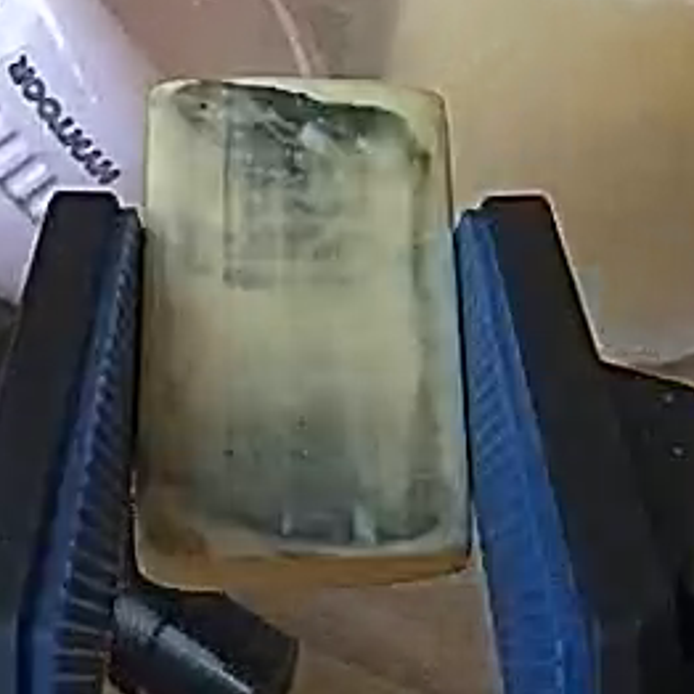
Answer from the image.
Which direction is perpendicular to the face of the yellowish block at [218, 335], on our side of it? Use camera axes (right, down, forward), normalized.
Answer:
(0.06, -0.35, -0.94)
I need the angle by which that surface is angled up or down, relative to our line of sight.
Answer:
up by 21 deg
